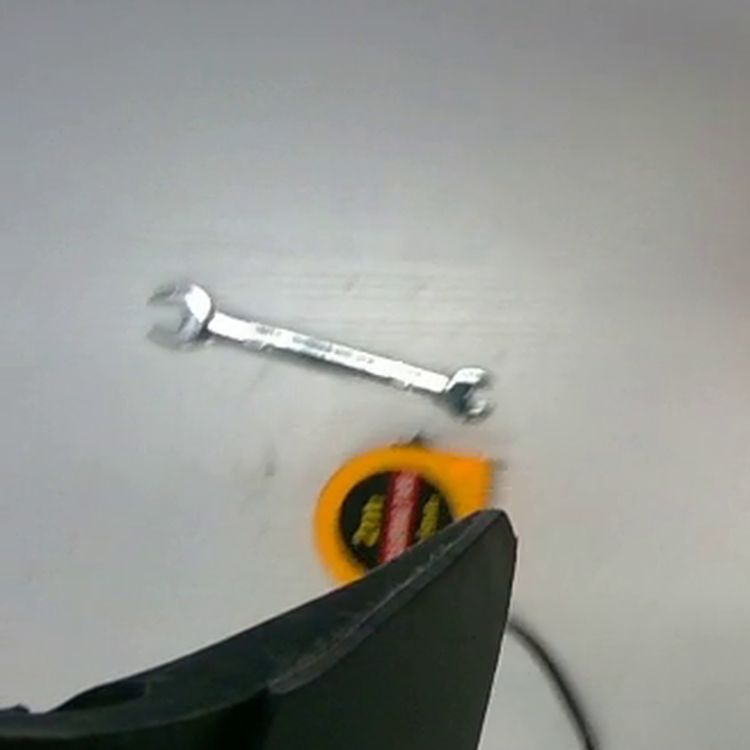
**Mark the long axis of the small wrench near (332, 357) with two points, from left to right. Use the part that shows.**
(147, 306) and (493, 400)

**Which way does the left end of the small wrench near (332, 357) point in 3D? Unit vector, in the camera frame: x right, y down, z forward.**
(-0.95, -0.26, 0.19)

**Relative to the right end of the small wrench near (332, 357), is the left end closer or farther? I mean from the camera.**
farther

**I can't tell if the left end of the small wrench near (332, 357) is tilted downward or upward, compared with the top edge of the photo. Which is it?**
upward

